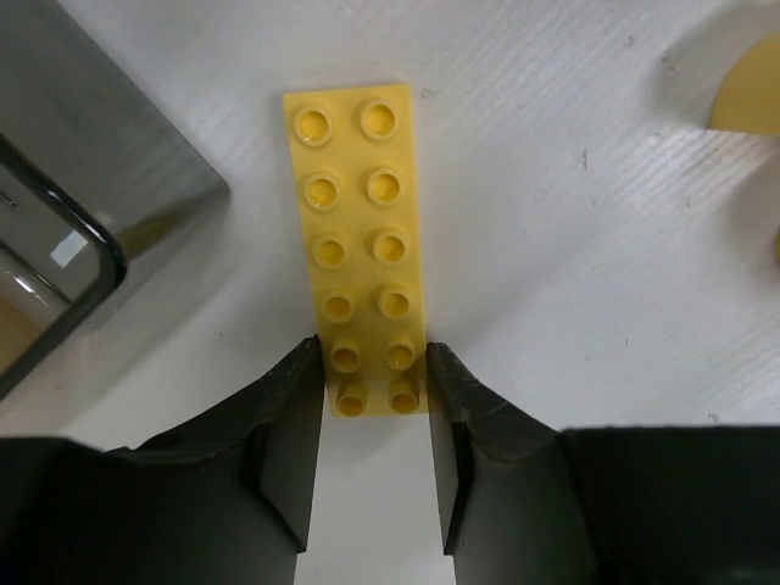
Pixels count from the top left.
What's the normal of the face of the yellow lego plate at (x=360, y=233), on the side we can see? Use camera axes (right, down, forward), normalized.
x=-0.02, y=0.35, z=-0.94

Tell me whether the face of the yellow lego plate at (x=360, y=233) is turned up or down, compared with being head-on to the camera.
Down.

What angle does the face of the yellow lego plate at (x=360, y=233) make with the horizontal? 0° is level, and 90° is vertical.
2 degrees.

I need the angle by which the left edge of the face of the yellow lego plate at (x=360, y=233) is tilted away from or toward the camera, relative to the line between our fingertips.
1 degree away.

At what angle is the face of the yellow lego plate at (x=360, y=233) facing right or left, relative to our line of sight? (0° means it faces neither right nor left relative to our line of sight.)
5 degrees left.

